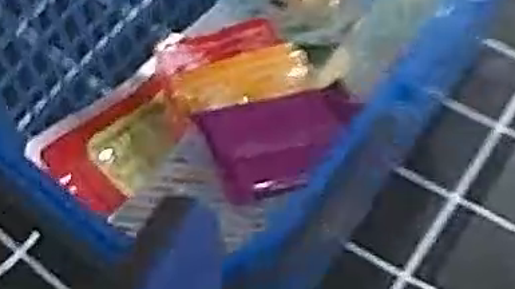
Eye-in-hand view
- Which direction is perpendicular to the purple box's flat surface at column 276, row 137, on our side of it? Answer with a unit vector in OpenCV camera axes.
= (-0.05, -0.55, -0.83)
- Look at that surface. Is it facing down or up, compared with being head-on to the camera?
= up
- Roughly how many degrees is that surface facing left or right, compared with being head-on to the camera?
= 2° left
